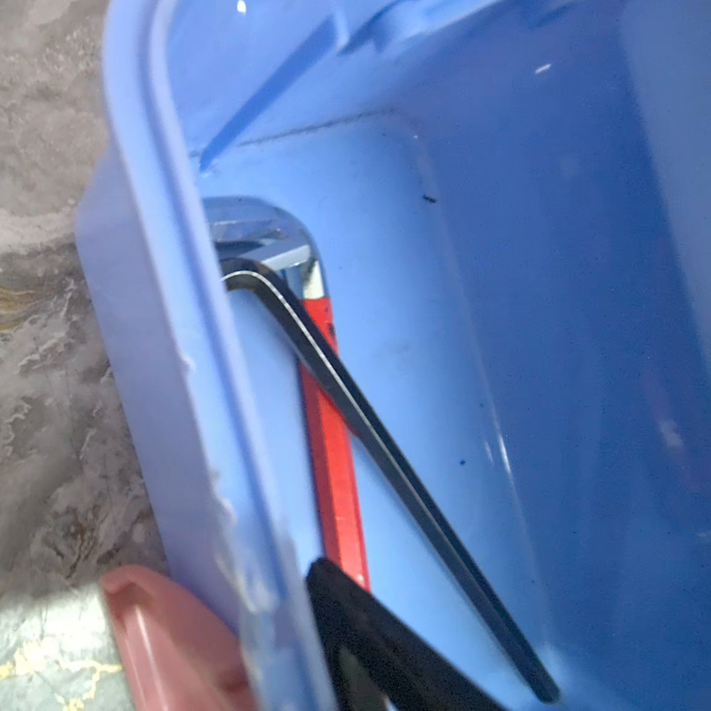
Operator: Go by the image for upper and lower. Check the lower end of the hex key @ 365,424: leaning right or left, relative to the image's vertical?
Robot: Right
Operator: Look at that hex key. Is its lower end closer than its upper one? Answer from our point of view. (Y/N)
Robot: N
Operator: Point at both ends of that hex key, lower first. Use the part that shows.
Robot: 555,702 and 241,246
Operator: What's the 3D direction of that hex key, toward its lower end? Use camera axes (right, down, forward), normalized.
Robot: [0.44, 0.72, 0.53]
